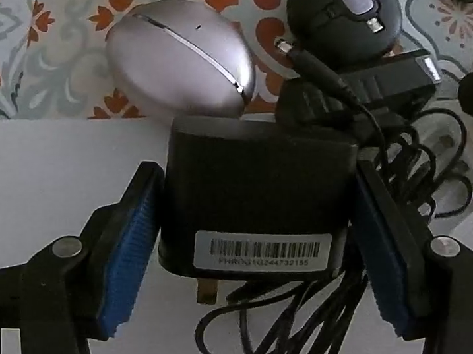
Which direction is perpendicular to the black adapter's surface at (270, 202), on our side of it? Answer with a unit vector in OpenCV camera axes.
(0.06, 0.05, -1.00)
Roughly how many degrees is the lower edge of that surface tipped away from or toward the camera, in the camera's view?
7 degrees away.
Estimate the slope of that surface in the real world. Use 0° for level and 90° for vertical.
10 degrees.
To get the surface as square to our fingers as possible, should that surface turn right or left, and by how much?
Turn it 6 degrees left.
